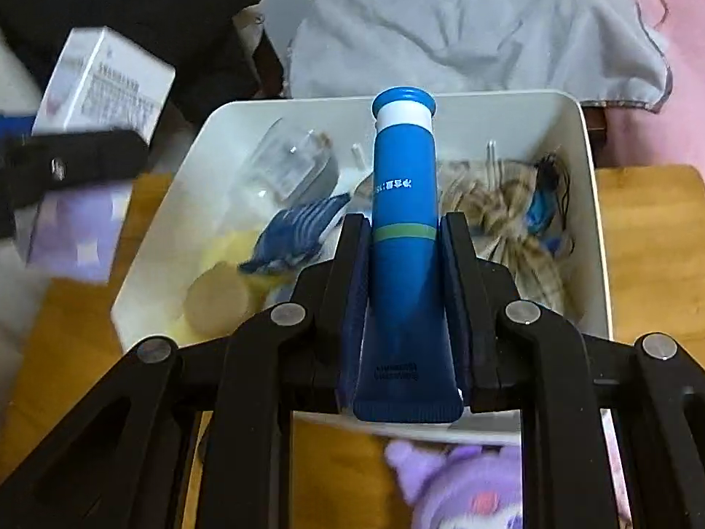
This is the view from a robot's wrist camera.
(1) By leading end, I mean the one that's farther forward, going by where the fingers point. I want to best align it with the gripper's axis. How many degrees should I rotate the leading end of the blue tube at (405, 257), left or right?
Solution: 0°.
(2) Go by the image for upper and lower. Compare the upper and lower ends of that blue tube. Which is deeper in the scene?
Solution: Upper.
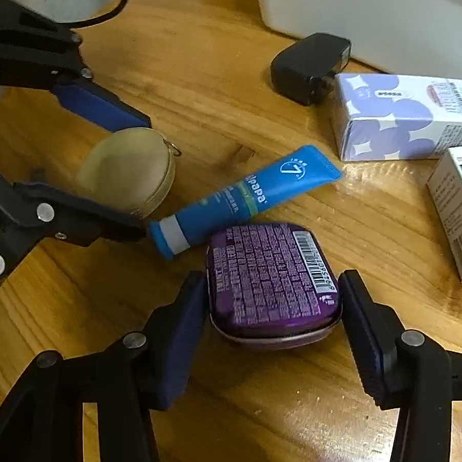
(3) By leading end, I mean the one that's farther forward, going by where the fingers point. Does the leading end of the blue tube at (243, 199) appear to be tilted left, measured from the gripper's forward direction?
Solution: No.
